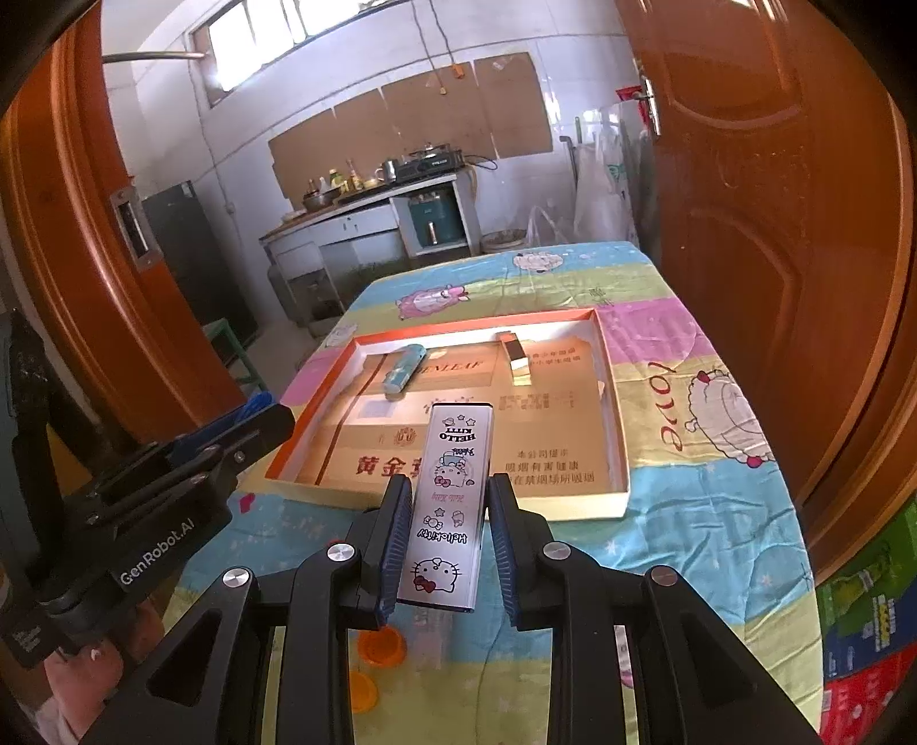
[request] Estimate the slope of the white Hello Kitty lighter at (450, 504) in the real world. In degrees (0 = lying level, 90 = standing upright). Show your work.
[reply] Ends: upper (463, 400); lower (436, 608)
Axis, lower to upper (right, down, forward): (0.10, -0.74, 0.66)
Up: (-0.24, -0.78, -0.58)
Result: 9 deg
